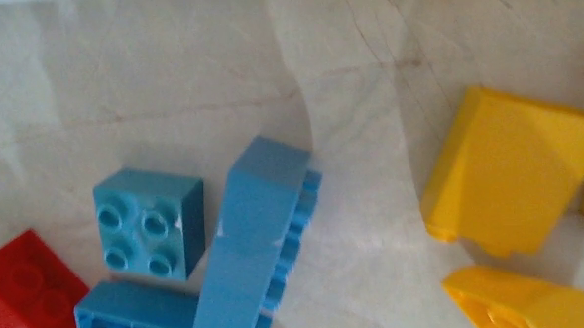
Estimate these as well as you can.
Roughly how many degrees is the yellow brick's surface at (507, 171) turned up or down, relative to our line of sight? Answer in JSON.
{"direction": "down", "degrees": 22}
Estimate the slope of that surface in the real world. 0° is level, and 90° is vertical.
3°
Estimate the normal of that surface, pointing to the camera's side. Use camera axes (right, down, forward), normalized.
[-0.19, 0.33, -0.93]
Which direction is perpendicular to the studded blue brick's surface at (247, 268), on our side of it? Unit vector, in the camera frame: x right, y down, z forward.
[-0.15, 0.32, -0.93]
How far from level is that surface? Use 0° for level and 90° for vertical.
1°
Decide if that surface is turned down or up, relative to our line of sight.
down
